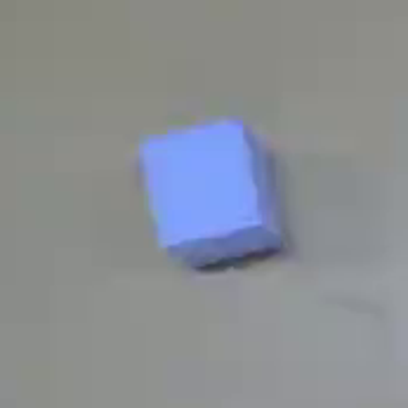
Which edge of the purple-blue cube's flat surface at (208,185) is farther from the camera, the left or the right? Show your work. Normal (right, down, forward): (-0.29, -0.24, -0.93)
Result: Left.
